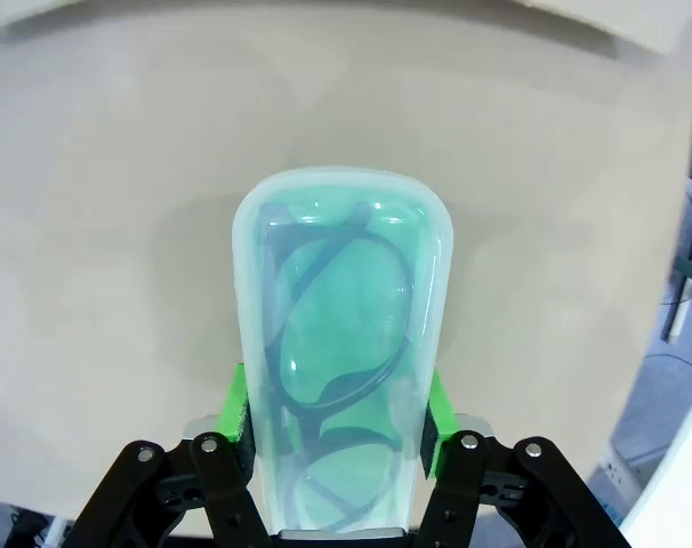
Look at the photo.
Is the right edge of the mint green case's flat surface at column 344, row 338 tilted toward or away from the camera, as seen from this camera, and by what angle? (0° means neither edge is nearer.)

Away from the camera by 1°

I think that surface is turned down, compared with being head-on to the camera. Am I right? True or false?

True

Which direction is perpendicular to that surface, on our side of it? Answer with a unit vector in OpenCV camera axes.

x=0.03, y=0.22, z=-0.98

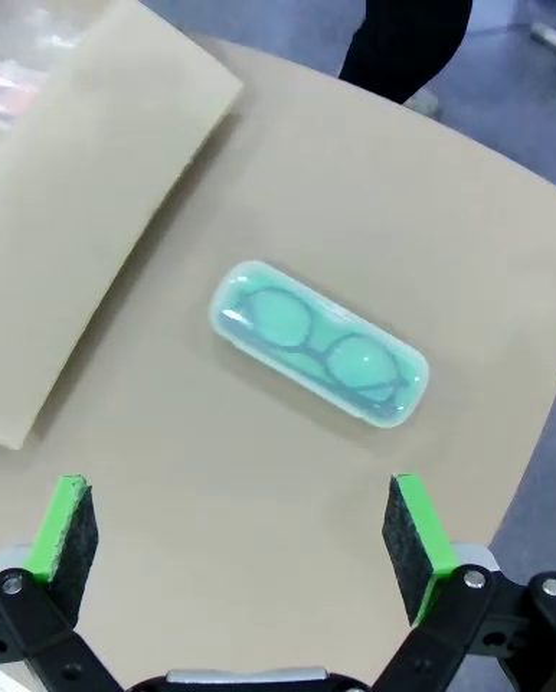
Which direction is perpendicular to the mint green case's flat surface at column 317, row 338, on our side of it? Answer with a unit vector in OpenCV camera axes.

x=-0.05, y=-0.25, z=-0.97

